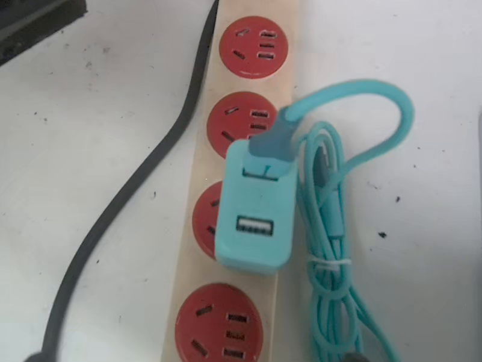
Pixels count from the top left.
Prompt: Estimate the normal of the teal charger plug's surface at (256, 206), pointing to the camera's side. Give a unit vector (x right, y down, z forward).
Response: x=0.05, y=-0.30, z=-0.95

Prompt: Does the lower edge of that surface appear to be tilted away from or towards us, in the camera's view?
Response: Towards us.

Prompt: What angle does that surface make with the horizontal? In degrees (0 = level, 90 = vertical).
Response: 2 degrees.

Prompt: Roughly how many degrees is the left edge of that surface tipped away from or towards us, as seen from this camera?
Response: 5 degrees towards us.

